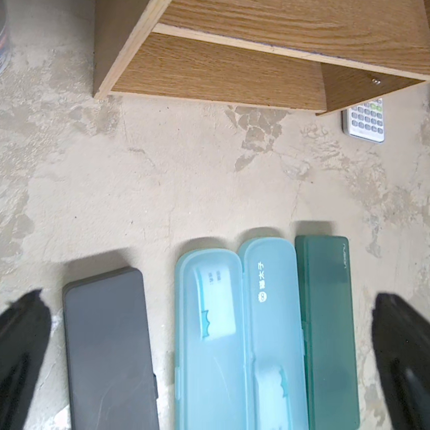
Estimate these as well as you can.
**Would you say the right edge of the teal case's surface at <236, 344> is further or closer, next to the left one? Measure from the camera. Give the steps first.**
Normal (right, down, forward): [0.47, 0.01, -0.88]
Result: Further

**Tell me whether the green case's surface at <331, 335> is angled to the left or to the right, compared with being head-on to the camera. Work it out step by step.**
Normal (right, down, forward): [0.46, 0.02, -0.89]
Result: Right

